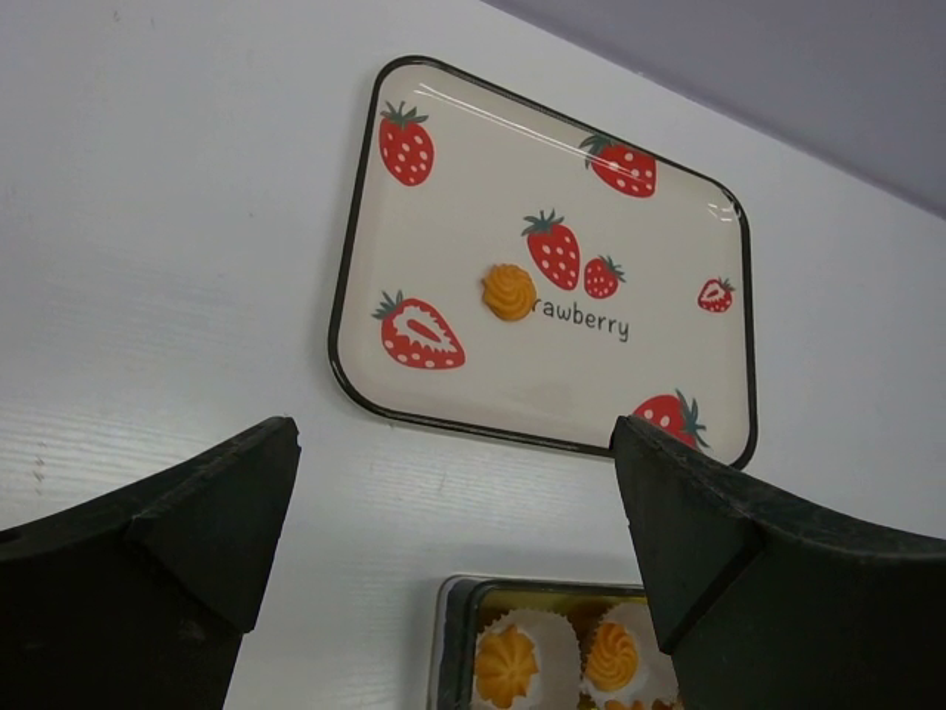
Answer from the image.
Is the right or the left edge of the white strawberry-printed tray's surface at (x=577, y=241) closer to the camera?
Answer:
Left.
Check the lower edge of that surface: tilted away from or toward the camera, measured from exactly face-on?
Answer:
Toward.
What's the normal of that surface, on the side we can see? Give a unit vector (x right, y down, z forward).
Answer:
[0.41, -0.22, -0.88]
